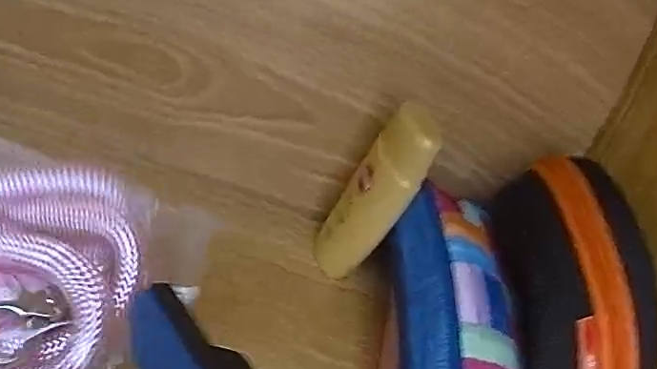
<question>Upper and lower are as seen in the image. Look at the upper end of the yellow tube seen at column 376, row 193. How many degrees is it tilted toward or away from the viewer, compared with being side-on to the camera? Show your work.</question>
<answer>Ends: upper column 426, row 111; lower column 321, row 272
Axis, lower to upper (right, down, forward): x=0.47, y=-0.73, z=-0.50
Result: toward by 29 degrees</answer>
